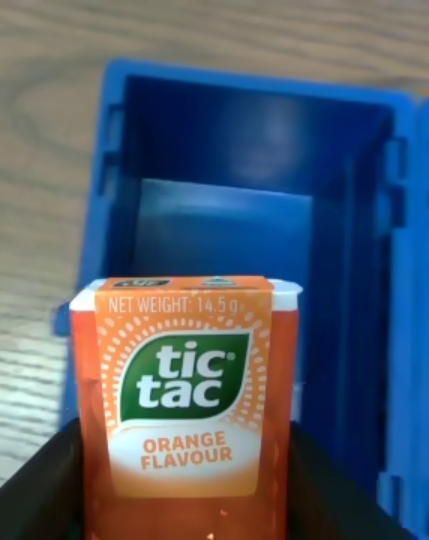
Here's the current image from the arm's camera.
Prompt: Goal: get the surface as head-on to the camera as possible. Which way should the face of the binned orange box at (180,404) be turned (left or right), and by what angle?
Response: 0°

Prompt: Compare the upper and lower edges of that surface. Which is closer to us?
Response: The upper edge

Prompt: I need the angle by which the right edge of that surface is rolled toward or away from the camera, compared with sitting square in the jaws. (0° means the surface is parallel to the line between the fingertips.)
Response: 3° away from the camera

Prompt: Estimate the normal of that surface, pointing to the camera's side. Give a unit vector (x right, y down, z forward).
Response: x=0.07, y=0.12, z=-0.99

